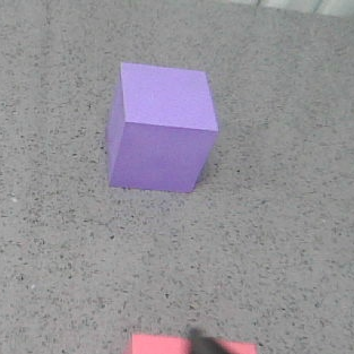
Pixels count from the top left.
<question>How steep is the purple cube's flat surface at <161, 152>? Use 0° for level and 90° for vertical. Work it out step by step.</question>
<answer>Normal (right, down, forward): x=0.10, y=0.72, z=-0.69
Up: x=0.25, y=-0.69, z=-0.68
Result: 90°</answer>
